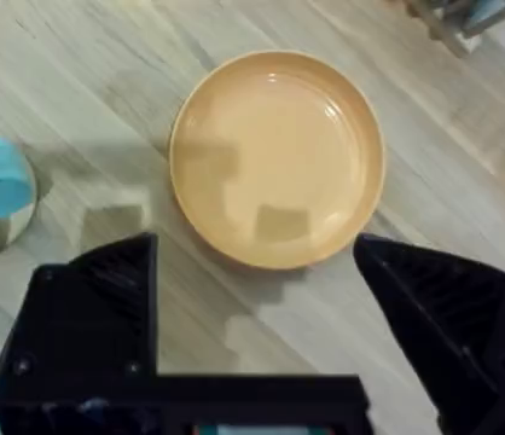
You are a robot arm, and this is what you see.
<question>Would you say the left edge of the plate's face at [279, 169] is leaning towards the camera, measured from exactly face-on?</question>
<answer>yes</answer>
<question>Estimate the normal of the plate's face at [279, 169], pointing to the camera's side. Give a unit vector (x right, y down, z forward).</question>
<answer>[0.26, -0.02, -0.96]</answer>
